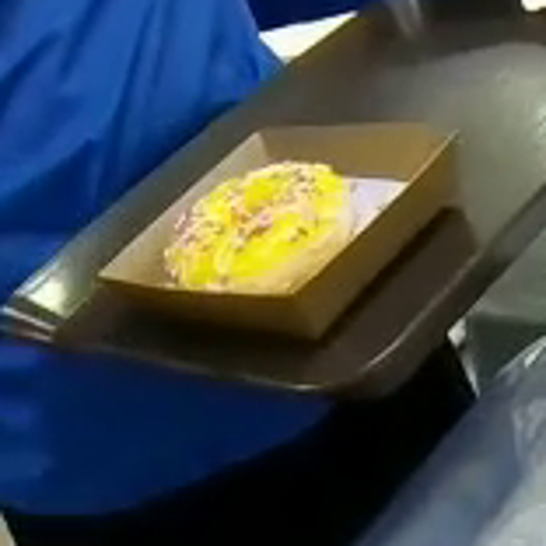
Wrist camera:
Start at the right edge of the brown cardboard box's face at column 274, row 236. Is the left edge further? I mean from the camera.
yes
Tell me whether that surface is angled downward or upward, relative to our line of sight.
upward
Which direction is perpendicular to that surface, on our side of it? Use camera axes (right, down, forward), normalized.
(-0.39, -0.78, -0.49)
